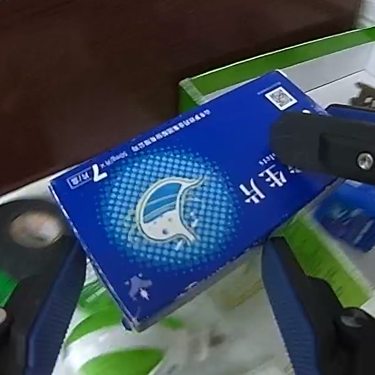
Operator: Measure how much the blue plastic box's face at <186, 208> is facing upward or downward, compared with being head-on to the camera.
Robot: 26 deg upward
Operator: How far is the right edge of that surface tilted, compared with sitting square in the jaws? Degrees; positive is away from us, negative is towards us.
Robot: 5
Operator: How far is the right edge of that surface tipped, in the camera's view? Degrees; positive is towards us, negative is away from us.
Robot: -8
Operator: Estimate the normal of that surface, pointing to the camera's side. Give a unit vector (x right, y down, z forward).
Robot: (0.13, -0.48, -0.87)
